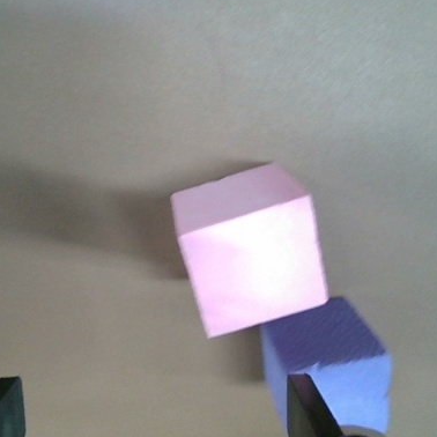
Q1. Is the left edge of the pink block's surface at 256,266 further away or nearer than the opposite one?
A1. Nearer

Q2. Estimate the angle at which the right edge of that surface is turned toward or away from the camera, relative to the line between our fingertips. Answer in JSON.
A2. {"direction": "away", "degrees": 4}

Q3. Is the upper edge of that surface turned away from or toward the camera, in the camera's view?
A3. Toward

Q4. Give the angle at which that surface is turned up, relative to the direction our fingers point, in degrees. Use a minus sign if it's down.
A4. -15

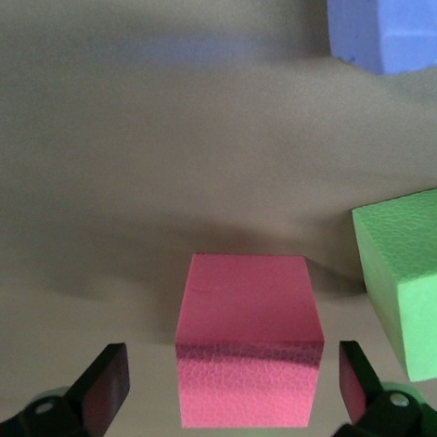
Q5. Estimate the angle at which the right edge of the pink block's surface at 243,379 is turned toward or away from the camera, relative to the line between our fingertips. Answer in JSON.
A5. {"direction": "away", "degrees": 1}

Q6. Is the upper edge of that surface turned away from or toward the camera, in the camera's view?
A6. Toward

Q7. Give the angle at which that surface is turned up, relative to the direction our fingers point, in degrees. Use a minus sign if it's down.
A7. -21

